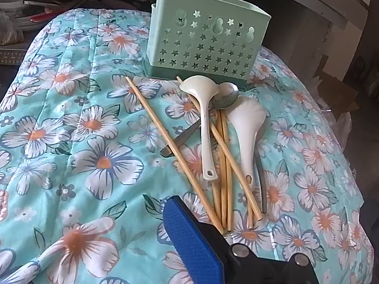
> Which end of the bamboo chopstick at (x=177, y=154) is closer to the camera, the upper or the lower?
The lower end.
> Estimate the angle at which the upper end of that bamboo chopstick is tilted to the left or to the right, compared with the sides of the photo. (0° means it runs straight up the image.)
To the left by 31°.
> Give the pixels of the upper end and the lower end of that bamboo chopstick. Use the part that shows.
(x=126, y=77) and (x=222, y=234)
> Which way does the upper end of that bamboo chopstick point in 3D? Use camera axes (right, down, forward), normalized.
(-0.52, -0.73, 0.44)
